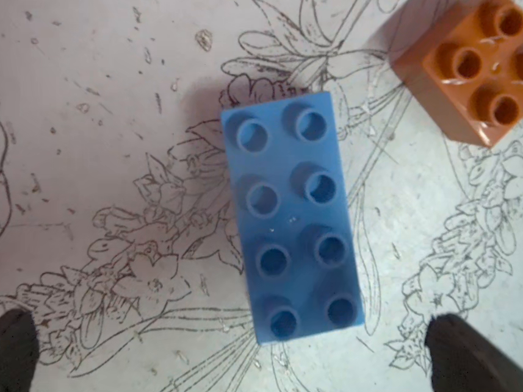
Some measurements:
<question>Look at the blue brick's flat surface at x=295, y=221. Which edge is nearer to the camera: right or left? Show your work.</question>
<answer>Normal (right, down, forward): (0.09, 0.19, -0.98)
Result: Left.</answer>
